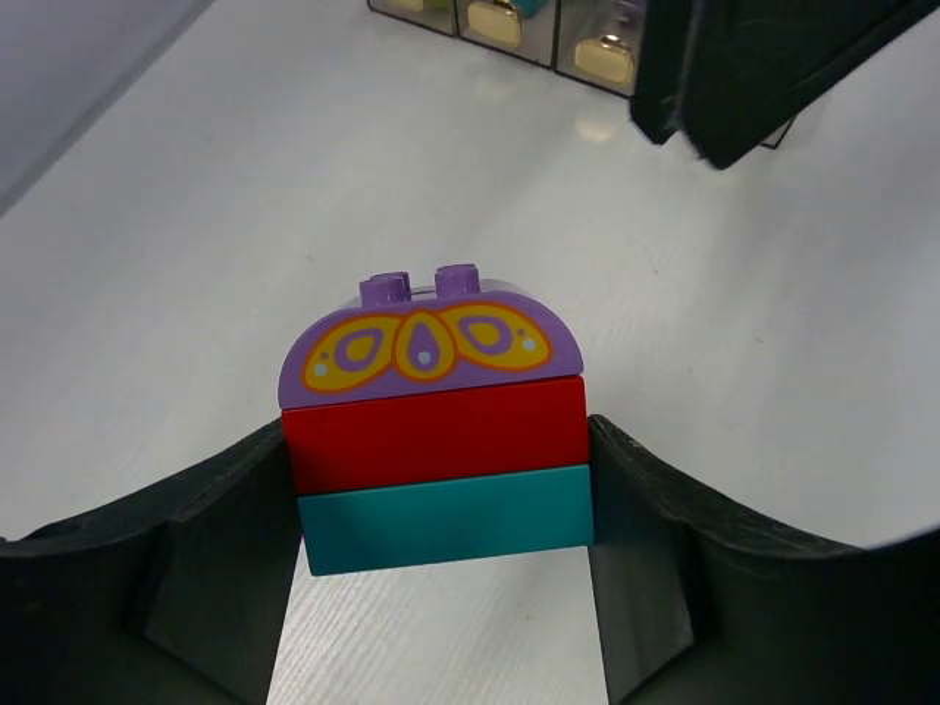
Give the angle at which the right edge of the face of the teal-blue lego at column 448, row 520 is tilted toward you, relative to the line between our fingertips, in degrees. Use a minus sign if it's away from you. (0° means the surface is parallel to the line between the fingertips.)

-1

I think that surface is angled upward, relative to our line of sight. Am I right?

no

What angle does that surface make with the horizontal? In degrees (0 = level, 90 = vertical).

32 degrees

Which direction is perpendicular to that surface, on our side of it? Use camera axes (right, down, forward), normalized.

(0.03, 0.17, -0.98)

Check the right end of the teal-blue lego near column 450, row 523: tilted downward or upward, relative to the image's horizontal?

up

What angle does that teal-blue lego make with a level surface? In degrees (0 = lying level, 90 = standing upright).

1 degree

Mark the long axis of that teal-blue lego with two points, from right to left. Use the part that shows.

column 594, row 501 and column 301, row 545

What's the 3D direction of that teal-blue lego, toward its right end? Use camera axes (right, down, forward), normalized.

(0.99, -0.15, 0.00)

